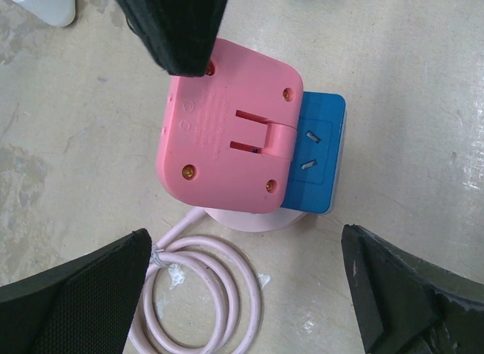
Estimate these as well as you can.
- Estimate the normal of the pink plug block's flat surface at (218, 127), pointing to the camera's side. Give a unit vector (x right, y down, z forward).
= (0.37, 0.12, -0.92)
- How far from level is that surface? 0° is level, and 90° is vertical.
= 43 deg.
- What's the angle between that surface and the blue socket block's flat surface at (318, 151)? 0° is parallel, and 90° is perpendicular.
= 36 deg.
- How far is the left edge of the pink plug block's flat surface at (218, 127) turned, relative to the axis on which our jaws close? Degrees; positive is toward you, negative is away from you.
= 26
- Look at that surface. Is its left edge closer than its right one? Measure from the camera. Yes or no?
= Yes.
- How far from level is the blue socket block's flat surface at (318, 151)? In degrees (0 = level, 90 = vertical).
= 6 deg.
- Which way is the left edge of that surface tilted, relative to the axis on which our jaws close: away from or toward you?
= Away.
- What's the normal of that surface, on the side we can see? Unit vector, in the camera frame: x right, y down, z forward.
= (-0.23, -0.05, -0.97)
